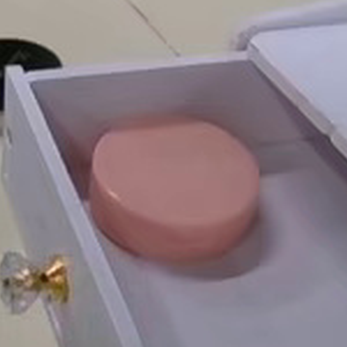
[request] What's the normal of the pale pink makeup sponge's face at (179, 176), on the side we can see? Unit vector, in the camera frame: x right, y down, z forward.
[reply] (0.17, -0.72, -0.67)
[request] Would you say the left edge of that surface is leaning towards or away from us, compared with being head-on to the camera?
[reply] towards us
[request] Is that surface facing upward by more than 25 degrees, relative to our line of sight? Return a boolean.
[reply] true
